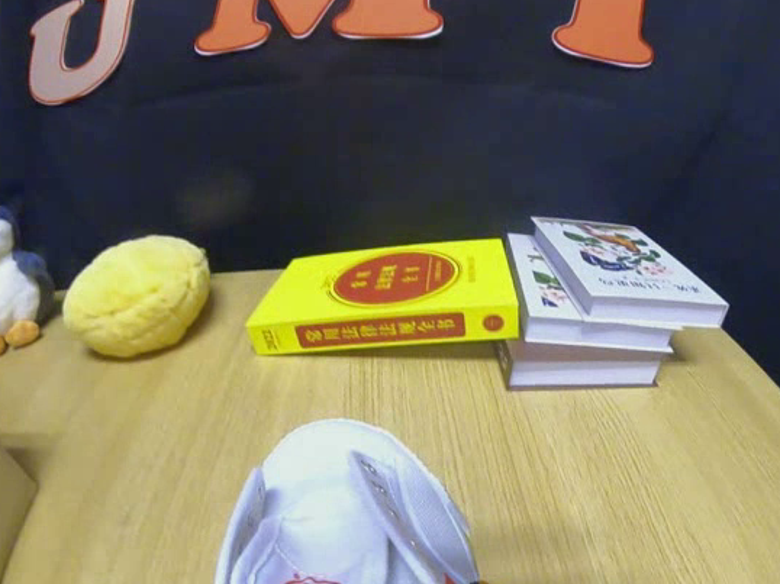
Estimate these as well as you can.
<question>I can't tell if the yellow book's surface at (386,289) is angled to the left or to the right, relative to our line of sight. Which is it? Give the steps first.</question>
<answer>Normal (right, down, forward): x=-0.16, y=-0.87, z=-0.46
Result: left</answer>
